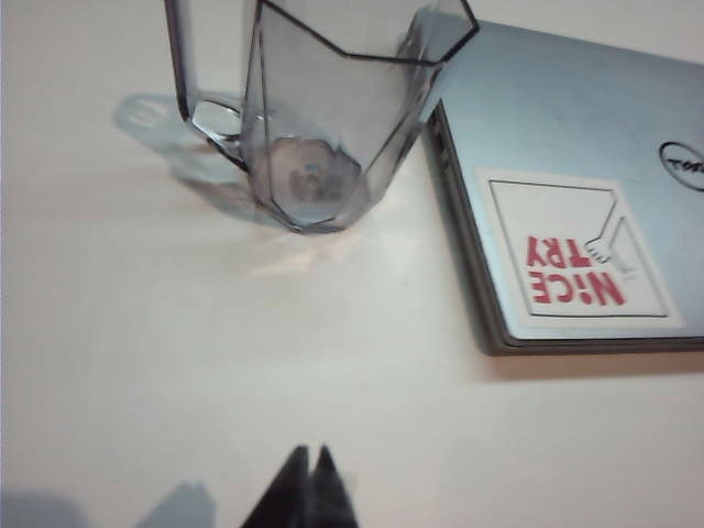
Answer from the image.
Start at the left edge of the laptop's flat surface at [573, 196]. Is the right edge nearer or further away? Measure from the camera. Further away.
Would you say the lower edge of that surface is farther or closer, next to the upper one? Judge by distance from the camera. Closer.
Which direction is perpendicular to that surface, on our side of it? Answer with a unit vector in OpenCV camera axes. x=0.25, y=-0.50, z=-0.83
